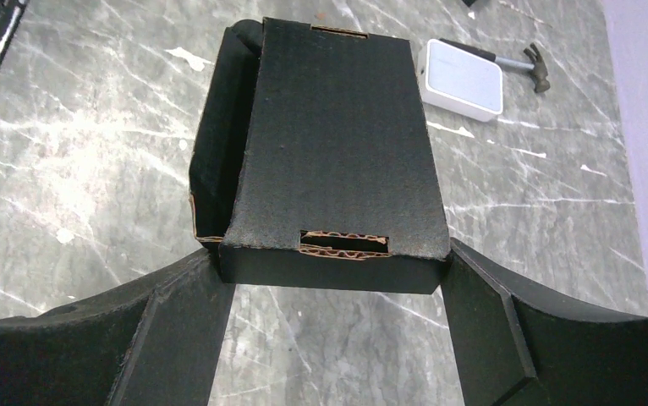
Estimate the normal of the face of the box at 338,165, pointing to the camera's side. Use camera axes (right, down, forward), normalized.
x=0.13, y=-0.55, z=-0.83
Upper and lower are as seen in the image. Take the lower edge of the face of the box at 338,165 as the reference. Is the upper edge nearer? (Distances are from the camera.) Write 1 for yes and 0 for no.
0
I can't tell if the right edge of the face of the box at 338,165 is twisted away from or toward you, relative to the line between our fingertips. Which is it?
Away from me
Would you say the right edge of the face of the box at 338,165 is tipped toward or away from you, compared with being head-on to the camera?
Away from me
